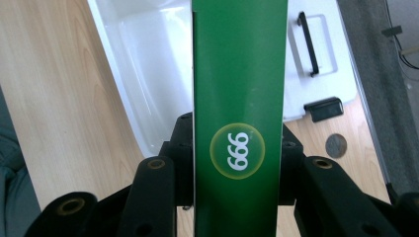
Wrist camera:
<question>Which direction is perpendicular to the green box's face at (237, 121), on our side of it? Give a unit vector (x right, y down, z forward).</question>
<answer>[-0.02, 0.16, -0.99]</answer>
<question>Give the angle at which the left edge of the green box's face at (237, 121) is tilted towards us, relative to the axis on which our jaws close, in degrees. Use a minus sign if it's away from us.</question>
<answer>-2</answer>
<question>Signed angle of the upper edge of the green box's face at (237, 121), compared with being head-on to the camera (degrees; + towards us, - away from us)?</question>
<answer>10</answer>
